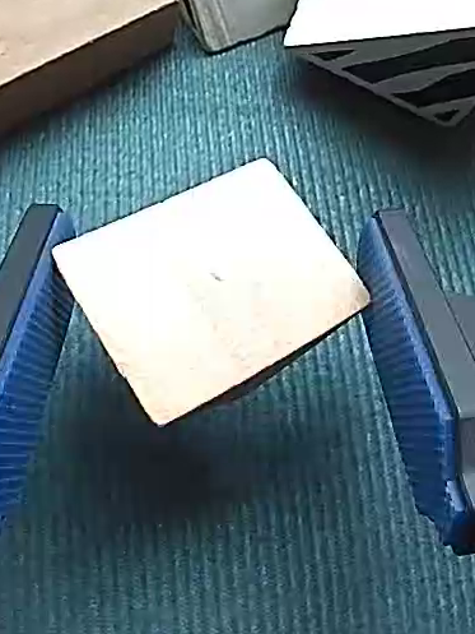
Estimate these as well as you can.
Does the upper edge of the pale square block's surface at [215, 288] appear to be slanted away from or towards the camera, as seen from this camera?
away from the camera
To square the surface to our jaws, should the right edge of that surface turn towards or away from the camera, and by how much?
turn it towards the camera by 5°
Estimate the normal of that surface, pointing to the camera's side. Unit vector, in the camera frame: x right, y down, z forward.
[0.14, -0.33, -0.93]
